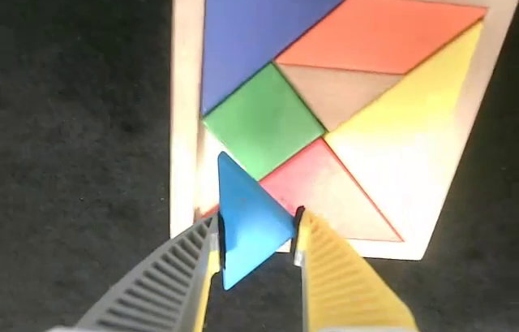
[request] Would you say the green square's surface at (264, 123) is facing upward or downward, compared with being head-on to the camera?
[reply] downward
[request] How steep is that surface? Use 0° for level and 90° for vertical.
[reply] 4 degrees
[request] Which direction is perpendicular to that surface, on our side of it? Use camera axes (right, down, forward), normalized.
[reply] x=0.03, y=0.48, z=-0.88
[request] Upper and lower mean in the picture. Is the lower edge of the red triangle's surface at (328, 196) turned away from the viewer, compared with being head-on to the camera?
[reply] yes
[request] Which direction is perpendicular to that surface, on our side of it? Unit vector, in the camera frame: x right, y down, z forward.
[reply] x=0.01, y=0.42, z=-0.91
